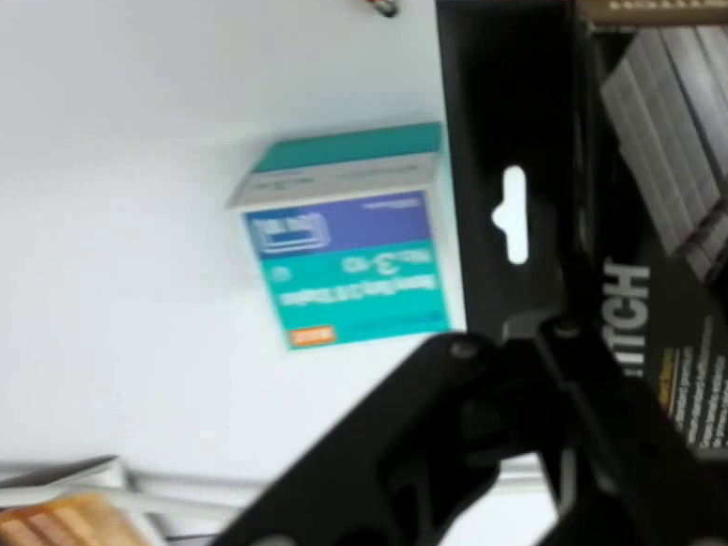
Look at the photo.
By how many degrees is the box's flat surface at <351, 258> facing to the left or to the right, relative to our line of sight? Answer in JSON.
{"direction": "left", "degrees": 14}

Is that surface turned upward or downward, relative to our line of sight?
down

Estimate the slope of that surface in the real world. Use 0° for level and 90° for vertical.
3°

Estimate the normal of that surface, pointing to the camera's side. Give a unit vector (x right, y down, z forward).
[-0.19, 0.56, -0.80]

